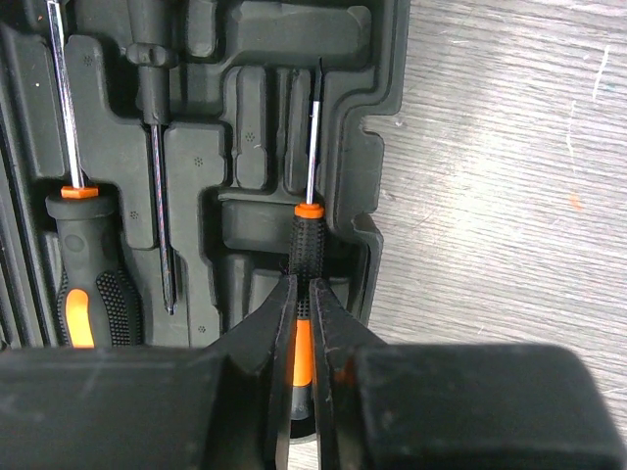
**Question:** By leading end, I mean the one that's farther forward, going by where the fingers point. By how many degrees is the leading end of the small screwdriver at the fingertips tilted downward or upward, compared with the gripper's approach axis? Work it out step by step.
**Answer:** Ends: upper <317, 62>; lower <299, 419>
Axis, lower to upper (right, down, forward): [0.05, -0.98, -0.18]
Fingers: [-0.01, -0.76, 0.65]
Result: Upward by 51 deg.

